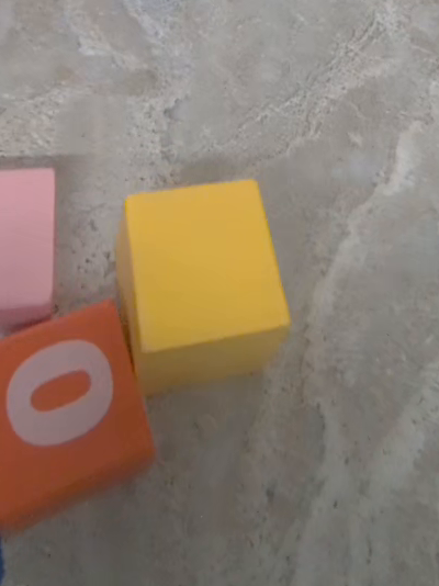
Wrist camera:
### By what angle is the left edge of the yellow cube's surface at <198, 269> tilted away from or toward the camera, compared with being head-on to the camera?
10 degrees toward the camera

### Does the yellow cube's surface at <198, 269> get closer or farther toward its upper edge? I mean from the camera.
farther

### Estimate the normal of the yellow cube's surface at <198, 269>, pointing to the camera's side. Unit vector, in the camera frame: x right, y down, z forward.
[0.18, -0.34, -0.92]

